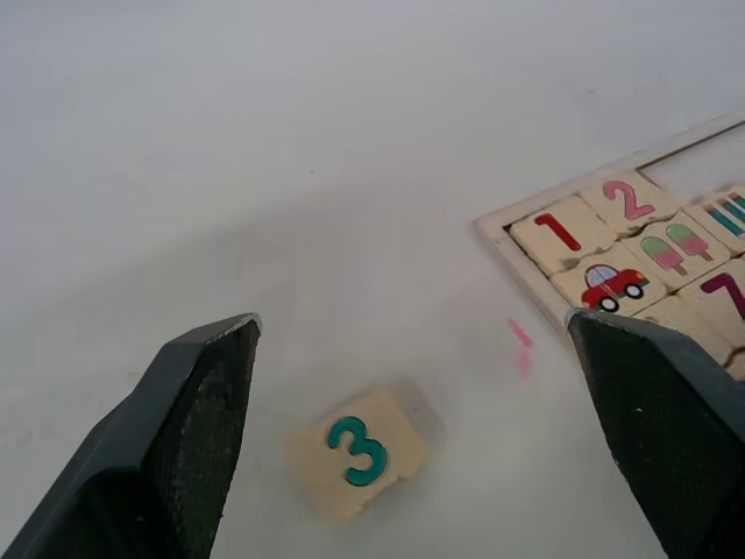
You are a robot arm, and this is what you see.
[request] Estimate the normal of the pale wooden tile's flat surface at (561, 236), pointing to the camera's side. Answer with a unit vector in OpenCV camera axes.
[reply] x=-0.03, y=-0.55, z=-0.84
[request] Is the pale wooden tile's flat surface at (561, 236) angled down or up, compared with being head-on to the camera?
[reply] up
